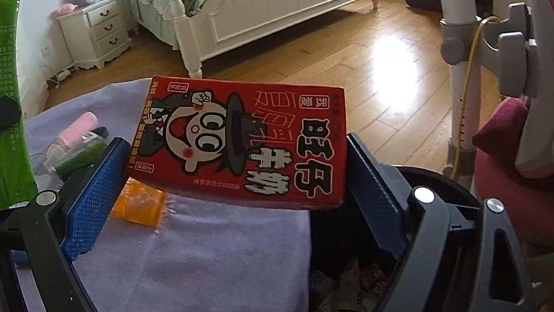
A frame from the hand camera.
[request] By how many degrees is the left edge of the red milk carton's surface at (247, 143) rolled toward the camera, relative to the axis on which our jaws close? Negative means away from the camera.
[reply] -7
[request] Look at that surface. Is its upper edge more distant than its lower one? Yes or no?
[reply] Yes
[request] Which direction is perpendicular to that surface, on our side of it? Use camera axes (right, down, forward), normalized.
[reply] (0.01, -0.29, -0.96)
